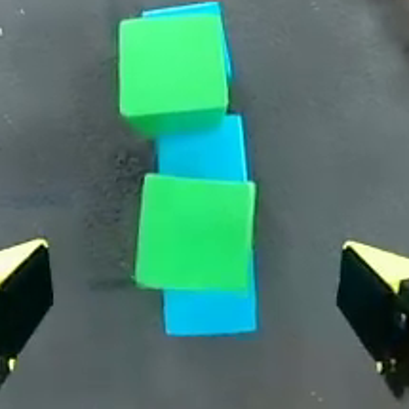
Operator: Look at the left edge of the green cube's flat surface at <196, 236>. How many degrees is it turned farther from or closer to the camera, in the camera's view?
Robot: 2° farther from the camera
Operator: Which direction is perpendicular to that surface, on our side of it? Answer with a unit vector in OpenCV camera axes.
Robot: [-0.02, -0.06, -1.00]
